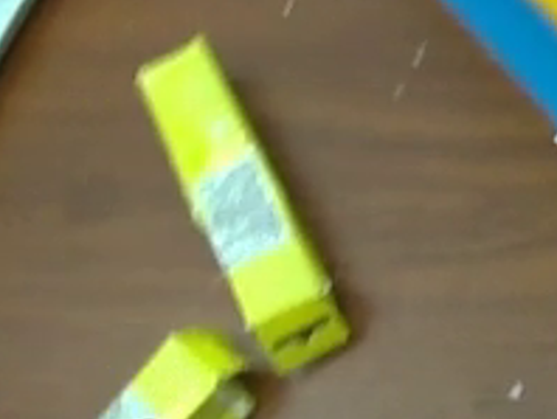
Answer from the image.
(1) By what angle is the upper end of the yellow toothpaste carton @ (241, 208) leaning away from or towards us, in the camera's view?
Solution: 32° away from us
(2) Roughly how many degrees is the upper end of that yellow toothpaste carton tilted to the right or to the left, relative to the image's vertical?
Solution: 25° to the left
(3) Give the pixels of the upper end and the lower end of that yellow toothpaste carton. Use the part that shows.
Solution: (168, 49) and (312, 361)
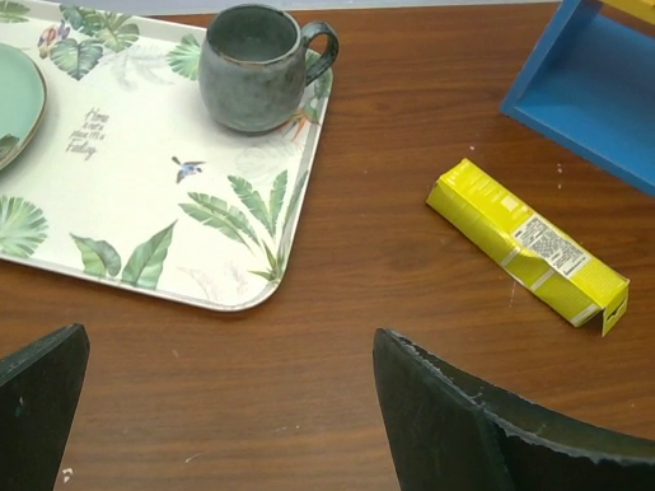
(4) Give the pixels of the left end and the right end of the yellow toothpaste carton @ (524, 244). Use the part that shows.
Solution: (441, 176) and (620, 322)
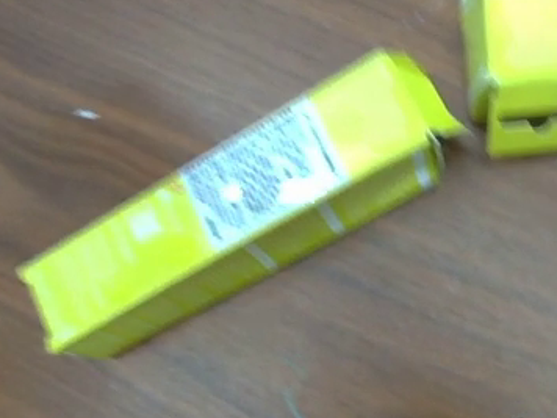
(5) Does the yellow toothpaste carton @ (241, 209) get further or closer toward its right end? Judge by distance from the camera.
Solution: closer
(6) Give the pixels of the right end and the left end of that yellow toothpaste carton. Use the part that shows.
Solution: (443, 86) and (38, 336)
